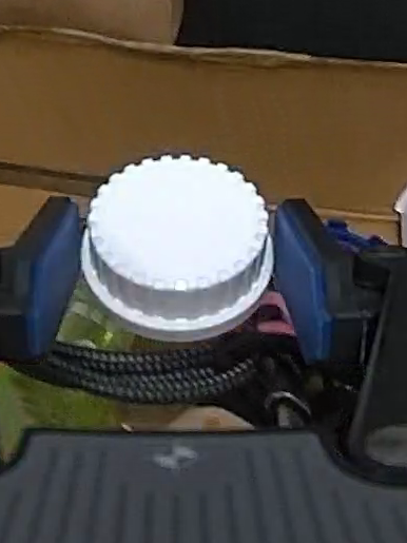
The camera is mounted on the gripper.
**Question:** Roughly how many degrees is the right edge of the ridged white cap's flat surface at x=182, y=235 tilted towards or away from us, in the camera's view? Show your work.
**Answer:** Normal (right, down, forward): (0.04, -0.60, -0.80)
Result: 2 degrees away from us

